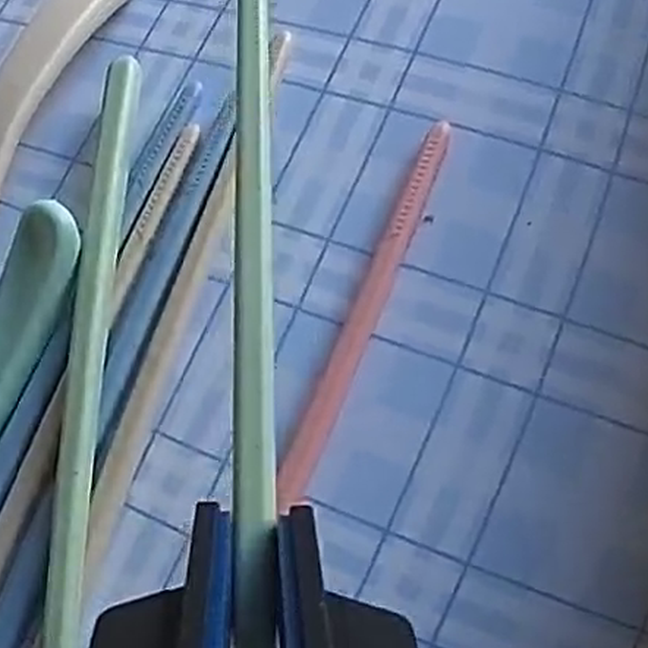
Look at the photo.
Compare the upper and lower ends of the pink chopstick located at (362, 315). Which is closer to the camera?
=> Lower.
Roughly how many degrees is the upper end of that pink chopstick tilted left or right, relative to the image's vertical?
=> Right by 23°.
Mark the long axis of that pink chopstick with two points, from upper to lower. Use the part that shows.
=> (443, 121) and (278, 508)
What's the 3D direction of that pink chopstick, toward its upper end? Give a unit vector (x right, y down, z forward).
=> [0.39, -0.90, 0.19]
